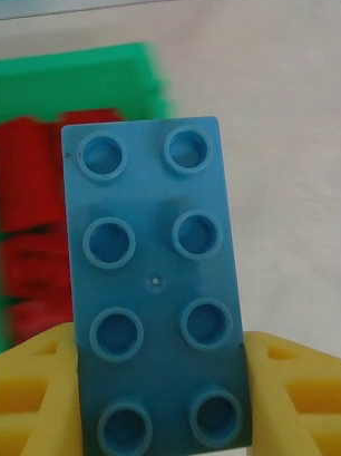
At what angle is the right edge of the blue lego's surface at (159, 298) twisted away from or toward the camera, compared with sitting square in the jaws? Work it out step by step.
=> Normal (right, down, forward): x=0.09, y=-0.08, z=-0.99
Line between the fingertips: x=1.00, y=-0.01, z=0.01
Result: 5° away from the camera
